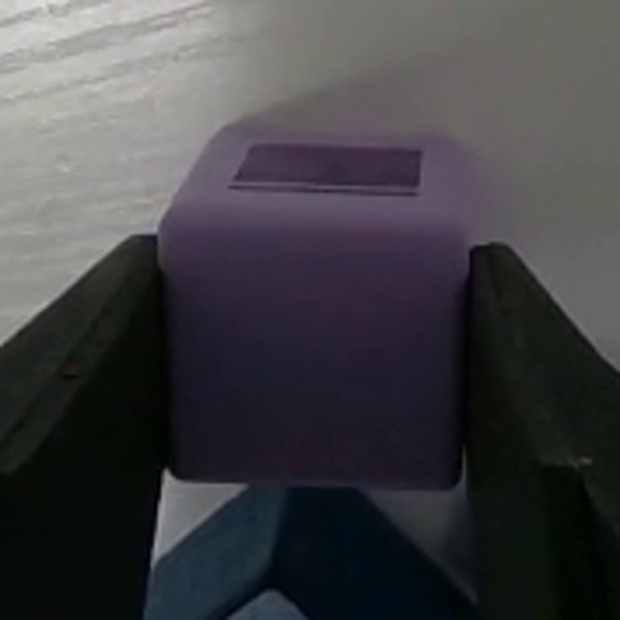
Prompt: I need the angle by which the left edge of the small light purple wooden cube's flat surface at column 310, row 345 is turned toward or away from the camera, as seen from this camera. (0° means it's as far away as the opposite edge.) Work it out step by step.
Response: Normal (right, down, forward): x=-0.12, y=0.34, z=-0.93
Result: 7° away.

